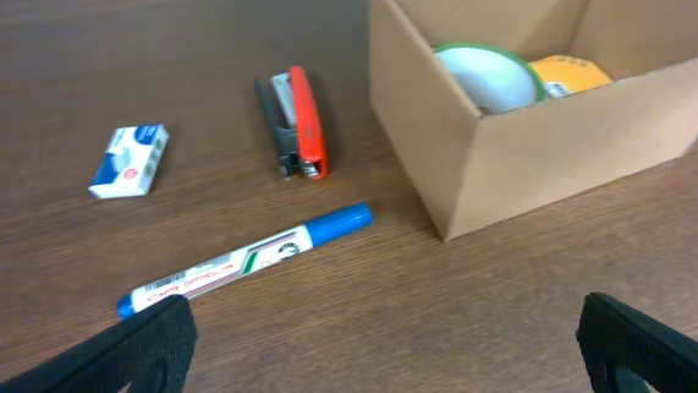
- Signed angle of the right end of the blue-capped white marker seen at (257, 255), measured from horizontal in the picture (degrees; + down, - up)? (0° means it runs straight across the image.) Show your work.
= Ends: right (370, 210); left (117, 310)
Result: -22
